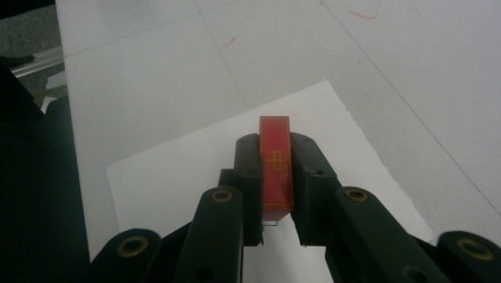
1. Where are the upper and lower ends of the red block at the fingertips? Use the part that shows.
<273, 116> and <280, 220>
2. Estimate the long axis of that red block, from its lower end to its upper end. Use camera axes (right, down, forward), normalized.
x=-0.01, y=-0.88, z=0.48
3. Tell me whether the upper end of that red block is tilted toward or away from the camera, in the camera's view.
away from the camera
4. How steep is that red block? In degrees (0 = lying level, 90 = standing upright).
4 deg
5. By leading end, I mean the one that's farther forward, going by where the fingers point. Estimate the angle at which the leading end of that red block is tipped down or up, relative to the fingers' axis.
43 deg up
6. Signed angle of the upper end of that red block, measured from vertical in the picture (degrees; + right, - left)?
-4
